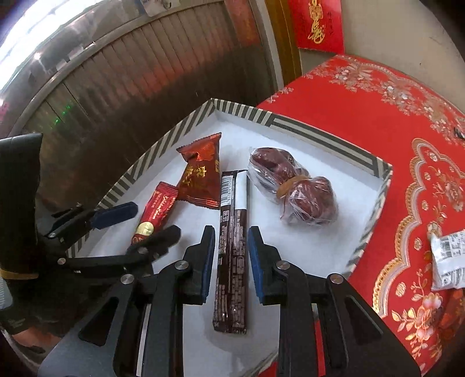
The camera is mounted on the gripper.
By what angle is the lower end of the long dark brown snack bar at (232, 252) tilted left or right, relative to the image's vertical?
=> 2 degrees left
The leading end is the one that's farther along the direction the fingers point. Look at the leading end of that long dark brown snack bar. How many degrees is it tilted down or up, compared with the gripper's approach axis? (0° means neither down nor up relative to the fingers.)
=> 44 degrees up
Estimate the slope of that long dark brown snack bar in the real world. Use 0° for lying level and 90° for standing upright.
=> 1 degree
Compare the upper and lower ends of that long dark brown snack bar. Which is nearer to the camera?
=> The lower end
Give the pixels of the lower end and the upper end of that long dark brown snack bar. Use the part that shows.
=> (230, 333) and (235, 170)
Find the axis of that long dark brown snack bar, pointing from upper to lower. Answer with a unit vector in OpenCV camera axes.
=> x=-0.03, y=0.85, z=-0.52
